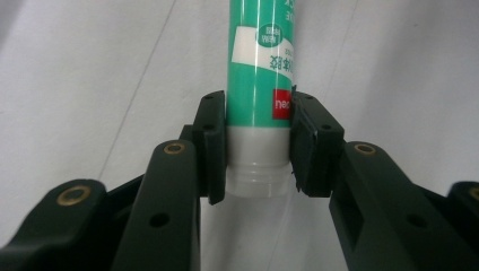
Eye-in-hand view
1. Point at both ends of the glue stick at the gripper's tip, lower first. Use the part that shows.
column 257, row 197 and column 261, row 0
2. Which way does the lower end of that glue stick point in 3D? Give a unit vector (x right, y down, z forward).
[-0.01, 1.00, 0.08]
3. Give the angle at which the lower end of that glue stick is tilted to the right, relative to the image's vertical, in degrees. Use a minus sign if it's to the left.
-1
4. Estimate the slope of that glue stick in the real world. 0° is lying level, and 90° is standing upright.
12°.
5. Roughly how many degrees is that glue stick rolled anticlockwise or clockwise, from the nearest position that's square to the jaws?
1° clockwise.
